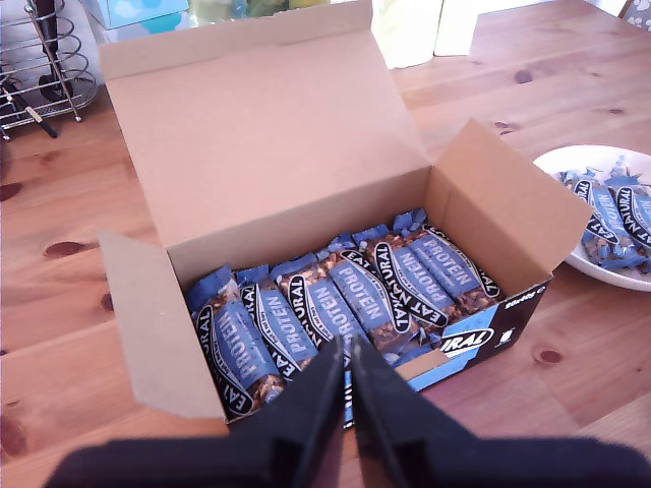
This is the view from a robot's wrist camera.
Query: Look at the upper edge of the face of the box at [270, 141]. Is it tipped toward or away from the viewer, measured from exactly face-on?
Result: away
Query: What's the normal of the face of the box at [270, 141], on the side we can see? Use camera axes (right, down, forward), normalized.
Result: (0.21, -0.25, -0.94)
